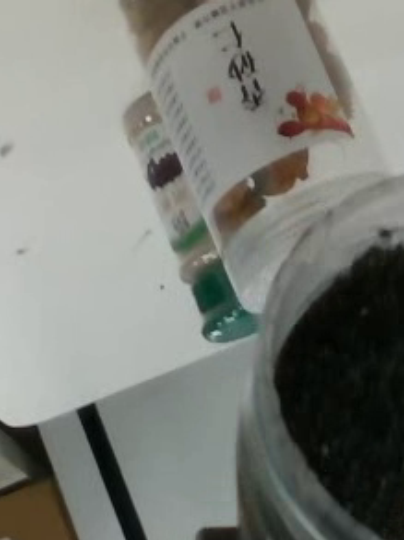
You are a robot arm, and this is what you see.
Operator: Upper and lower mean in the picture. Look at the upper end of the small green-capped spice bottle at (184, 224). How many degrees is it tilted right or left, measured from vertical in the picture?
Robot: Left by 22 degrees
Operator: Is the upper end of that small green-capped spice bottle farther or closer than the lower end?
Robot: Farther
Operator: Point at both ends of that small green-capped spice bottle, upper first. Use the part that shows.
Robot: (133, 99) and (233, 341)
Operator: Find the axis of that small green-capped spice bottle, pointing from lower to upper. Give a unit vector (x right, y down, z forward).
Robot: [-0.36, -0.88, 0.32]
